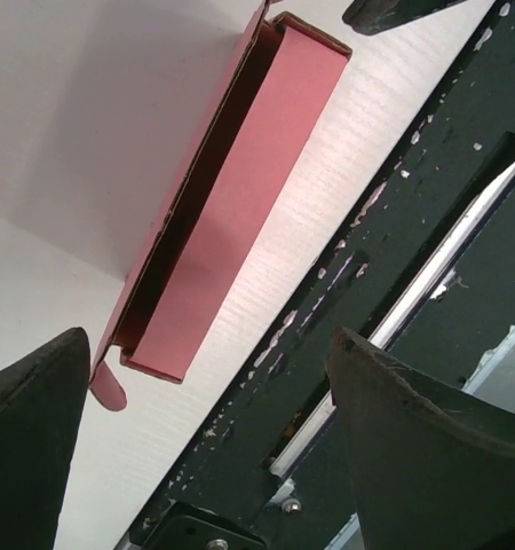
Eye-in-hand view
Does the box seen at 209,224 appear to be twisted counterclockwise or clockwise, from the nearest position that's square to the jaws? CW
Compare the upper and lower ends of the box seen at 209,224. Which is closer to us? Upper
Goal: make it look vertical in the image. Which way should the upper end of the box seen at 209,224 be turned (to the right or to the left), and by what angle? Turn it 26° left
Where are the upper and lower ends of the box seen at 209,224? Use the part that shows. 308,23 and 118,412
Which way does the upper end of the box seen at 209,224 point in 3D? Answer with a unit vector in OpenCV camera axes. (0.46, -0.86, -0.21)
